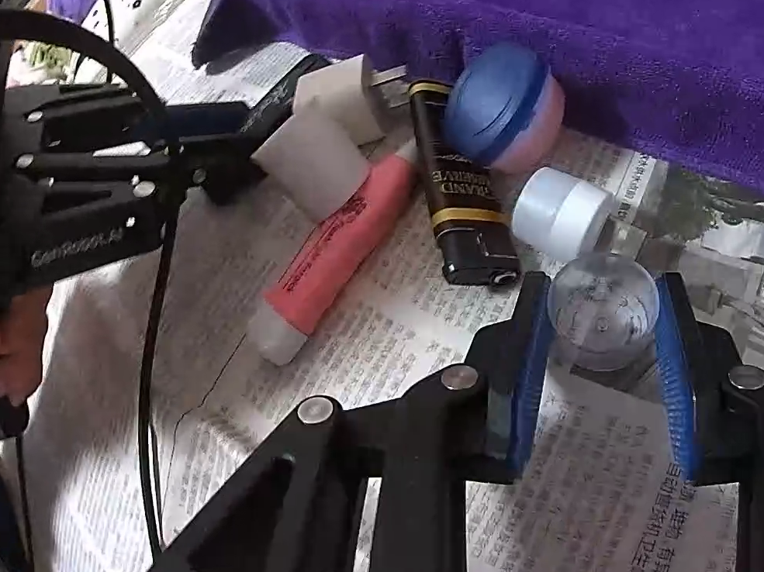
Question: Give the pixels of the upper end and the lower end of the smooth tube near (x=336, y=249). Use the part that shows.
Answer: (x=419, y=148) and (x=261, y=355)

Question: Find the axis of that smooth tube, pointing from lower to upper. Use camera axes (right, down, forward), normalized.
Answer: x=0.60, y=-0.79, z=0.12

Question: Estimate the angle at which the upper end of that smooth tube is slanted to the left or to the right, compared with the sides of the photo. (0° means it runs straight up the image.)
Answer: to the right by 37 degrees

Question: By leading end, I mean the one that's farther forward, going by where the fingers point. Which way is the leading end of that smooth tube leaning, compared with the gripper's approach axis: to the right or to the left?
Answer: to the right

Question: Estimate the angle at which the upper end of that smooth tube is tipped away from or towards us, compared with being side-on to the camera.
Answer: away from us by 7 degrees

